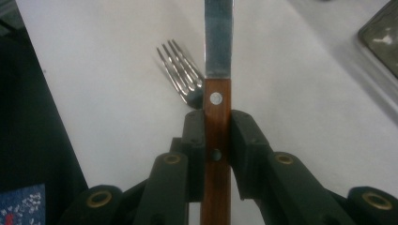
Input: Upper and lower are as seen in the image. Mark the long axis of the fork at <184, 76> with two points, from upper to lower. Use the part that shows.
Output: <168, 41> and <199, 109>
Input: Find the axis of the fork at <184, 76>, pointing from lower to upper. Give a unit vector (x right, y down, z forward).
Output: x=-0.39, y=-0.87, z=0.29
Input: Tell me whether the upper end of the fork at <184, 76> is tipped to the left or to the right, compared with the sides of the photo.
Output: Left.
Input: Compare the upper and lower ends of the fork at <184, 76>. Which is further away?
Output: Upper.
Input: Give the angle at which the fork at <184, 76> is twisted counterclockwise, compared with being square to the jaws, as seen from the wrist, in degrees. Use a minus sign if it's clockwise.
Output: 28
